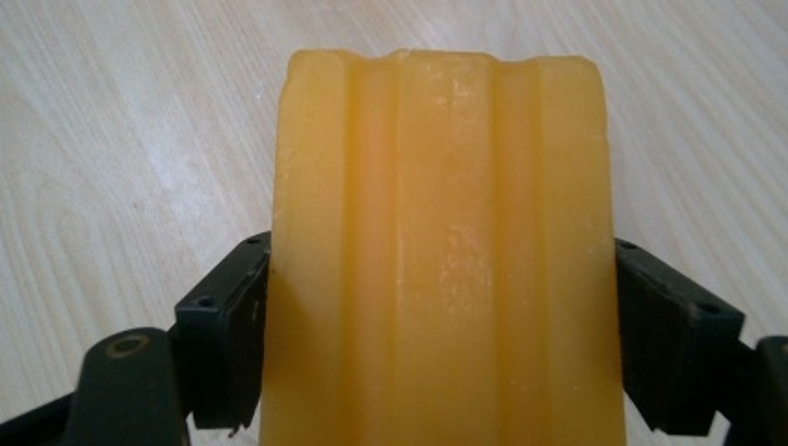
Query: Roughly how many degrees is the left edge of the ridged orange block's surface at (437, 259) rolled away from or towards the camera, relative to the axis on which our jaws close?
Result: 1° away
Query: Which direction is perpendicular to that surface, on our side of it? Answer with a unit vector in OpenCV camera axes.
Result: x=0.00, y=-0.14, z=-0.99
